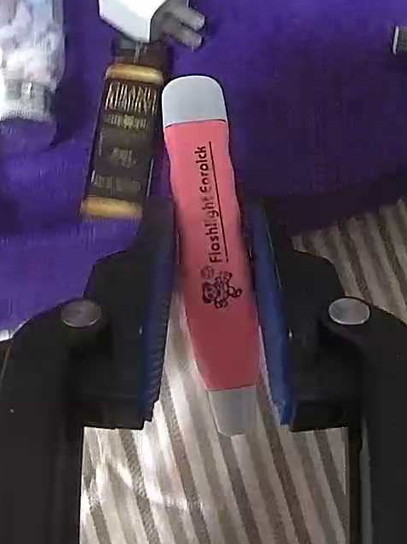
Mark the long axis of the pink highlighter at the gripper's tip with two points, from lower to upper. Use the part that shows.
x=241, y=434 and x=188, y=76
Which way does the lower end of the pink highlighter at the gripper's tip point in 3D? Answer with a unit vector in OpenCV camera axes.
(0.14, 0.99, -0.05)
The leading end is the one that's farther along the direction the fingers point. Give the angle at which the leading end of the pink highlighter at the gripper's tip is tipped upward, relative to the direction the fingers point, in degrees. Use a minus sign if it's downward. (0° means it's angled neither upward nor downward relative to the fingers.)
51
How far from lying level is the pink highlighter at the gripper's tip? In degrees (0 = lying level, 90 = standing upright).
7°
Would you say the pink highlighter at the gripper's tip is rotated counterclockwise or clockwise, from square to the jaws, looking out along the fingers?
CCW
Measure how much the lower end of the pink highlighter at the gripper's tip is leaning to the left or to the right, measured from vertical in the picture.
8° right
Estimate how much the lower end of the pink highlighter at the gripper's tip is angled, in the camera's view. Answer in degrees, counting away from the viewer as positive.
-5
